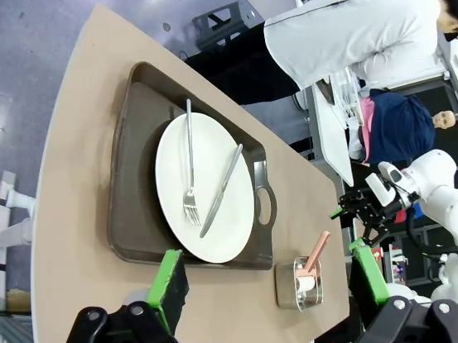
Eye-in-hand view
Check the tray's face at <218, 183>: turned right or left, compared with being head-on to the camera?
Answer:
Right.
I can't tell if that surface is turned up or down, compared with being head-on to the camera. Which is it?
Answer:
Up.
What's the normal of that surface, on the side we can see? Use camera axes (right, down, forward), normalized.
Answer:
[0.76, -0.24, -0.61]
